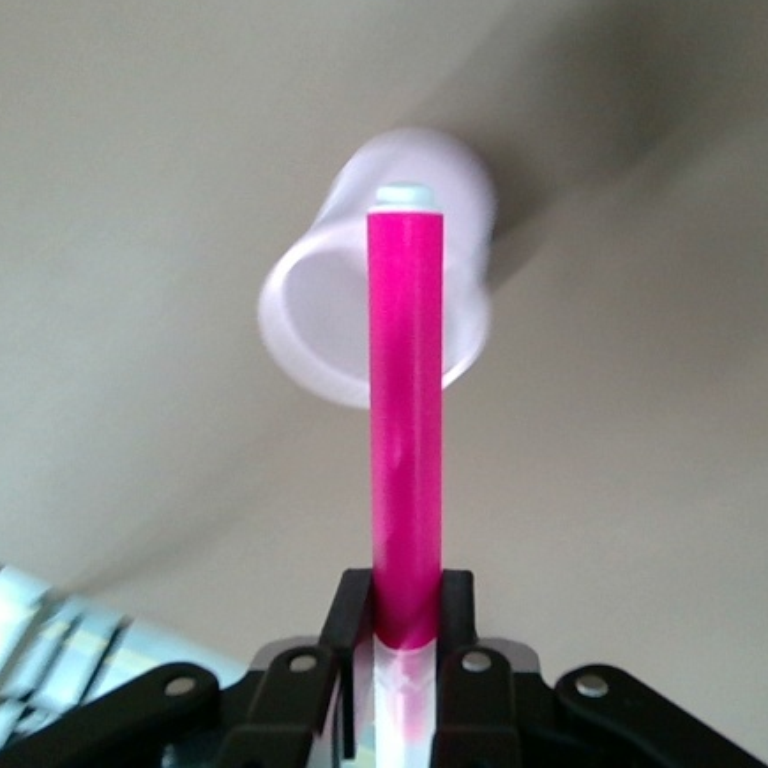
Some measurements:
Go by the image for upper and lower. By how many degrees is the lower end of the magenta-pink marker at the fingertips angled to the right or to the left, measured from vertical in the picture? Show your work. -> Ends: lower 406,649; upper 406,184
Result: 0°
